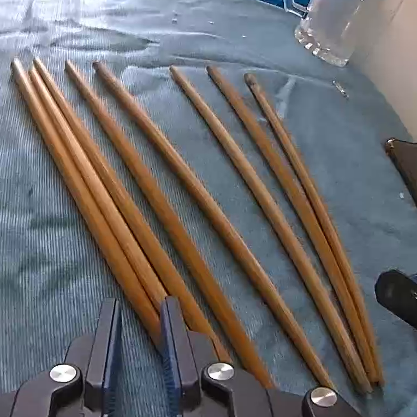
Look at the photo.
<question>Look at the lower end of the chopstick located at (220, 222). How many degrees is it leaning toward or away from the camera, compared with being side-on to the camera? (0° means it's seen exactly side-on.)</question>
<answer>Toward by 17°.</answer>
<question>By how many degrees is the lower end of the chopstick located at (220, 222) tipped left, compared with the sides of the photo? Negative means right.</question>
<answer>-36</answer>
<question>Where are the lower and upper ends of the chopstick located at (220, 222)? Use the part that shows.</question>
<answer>(329, 389) and (95, 62)</answer>
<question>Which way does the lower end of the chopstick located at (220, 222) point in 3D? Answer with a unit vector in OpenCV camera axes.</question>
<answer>[0.57, 0.78, -0.25]</answer>
